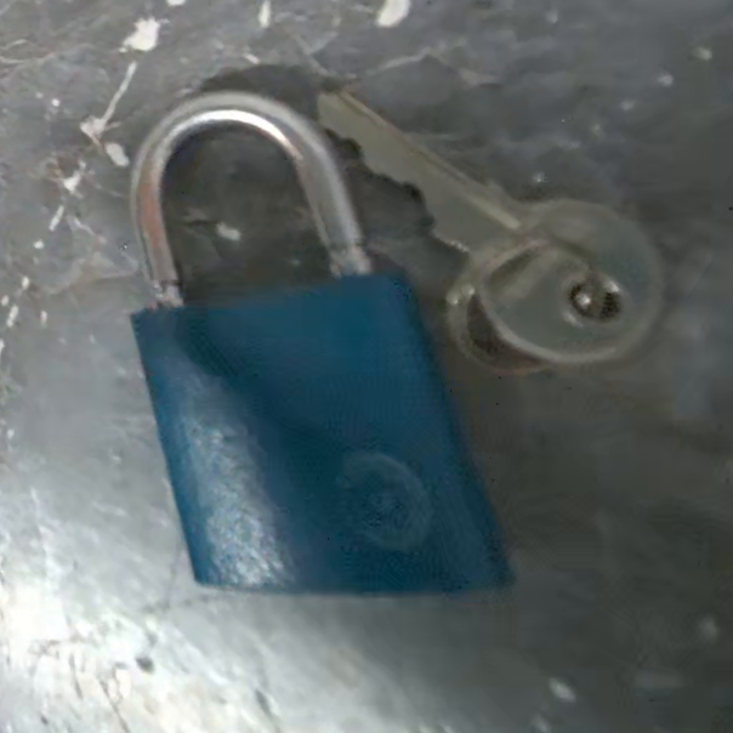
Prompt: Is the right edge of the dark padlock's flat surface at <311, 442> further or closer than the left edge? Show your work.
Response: Normal (right, down, forward): [-0.12, 0.07, -0.99]
Result: Closer

